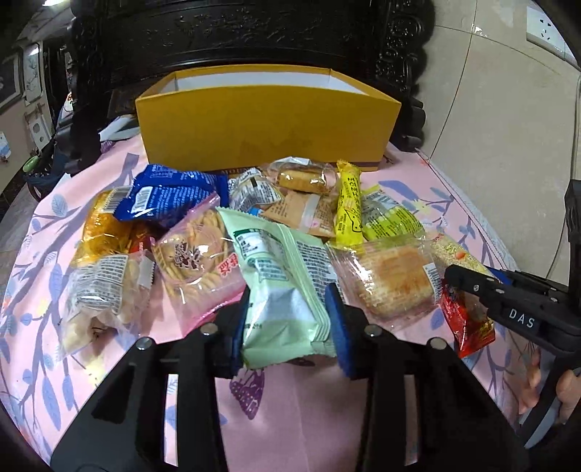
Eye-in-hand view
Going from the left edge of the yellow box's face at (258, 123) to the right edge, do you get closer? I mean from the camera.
No

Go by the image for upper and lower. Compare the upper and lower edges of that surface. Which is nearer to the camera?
Upper

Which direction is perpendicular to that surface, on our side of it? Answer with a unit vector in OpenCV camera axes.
[0.26, 0.77, -0.59]

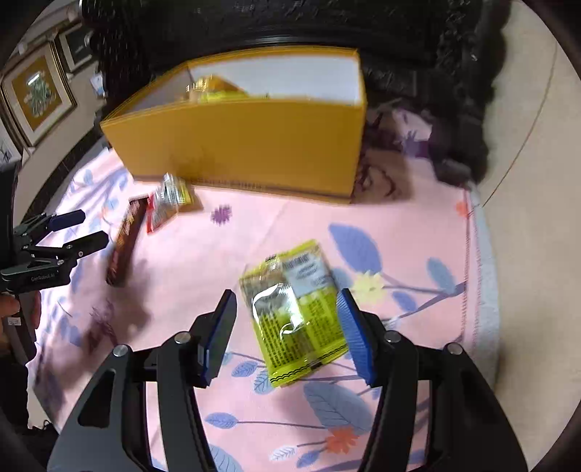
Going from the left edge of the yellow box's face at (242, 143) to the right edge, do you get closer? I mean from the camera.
Yes

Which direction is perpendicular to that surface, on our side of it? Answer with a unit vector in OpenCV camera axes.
[-0.24, 0.85, -0.47]

